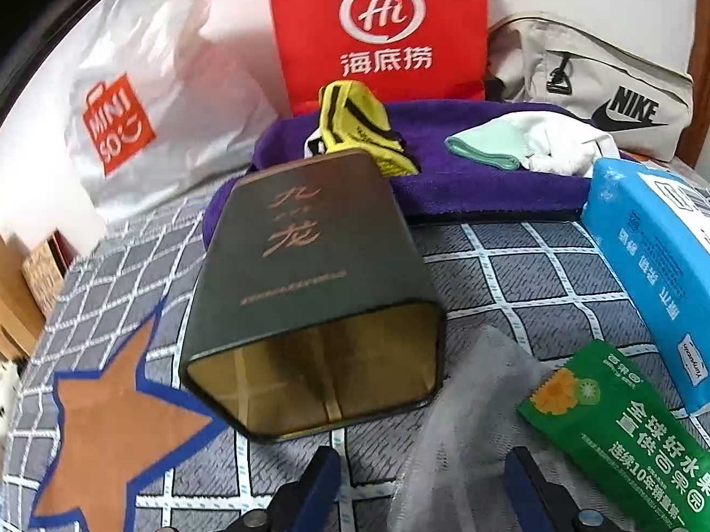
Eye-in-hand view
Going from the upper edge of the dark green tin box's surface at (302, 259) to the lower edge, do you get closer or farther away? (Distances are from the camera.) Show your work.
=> Normal (right, down, forward): x=-0.17, y=-0.75, z=-0.64
Result: Closer
